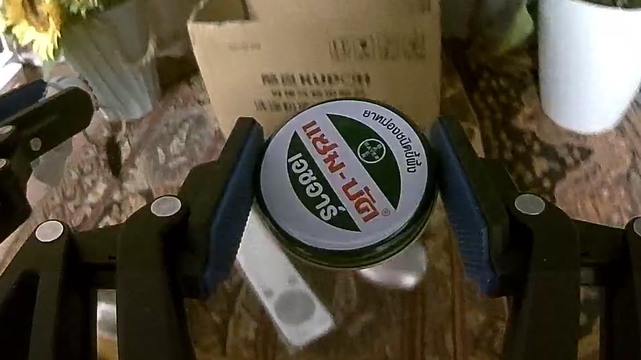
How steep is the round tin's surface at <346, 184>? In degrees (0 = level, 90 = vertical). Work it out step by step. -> Normal (right, down, forward): x=-0.17, y=-0.34, z=-0.92
Up: x=-0.15, y=-0.65, z=-0.74
Result: 20°.
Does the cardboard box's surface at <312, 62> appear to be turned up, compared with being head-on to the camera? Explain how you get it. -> Normal (right, down, forward): x=-0.17, y=0.77, z=-0.62
Result: No.
